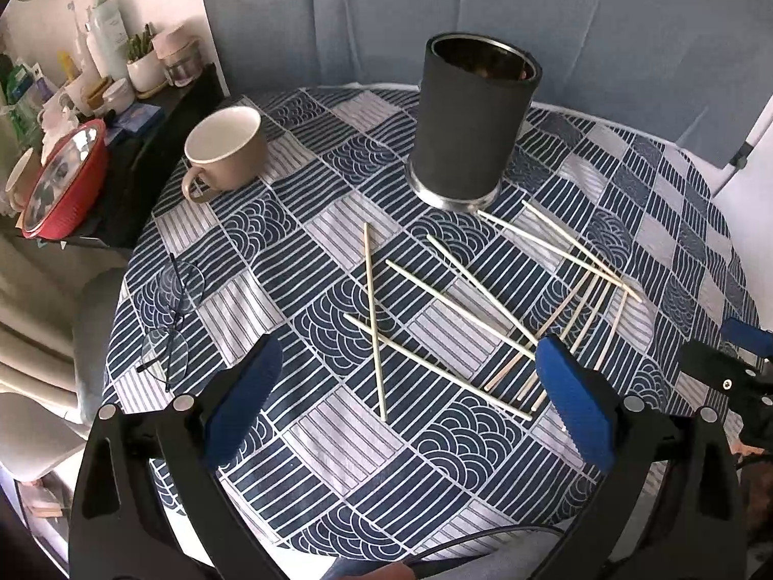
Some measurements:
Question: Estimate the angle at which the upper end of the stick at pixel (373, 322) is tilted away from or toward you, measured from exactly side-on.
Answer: 20 deg away from me

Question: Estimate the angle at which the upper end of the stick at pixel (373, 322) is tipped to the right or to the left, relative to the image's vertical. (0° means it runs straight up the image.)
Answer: 5 deg to the left

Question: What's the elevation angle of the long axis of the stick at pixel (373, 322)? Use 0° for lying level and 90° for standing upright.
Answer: 2 deg

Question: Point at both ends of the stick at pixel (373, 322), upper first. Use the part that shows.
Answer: (365, 222) and (384, 422)

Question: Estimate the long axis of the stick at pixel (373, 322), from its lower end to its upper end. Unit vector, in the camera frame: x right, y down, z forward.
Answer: (-0.10, -0.91, 0.41)

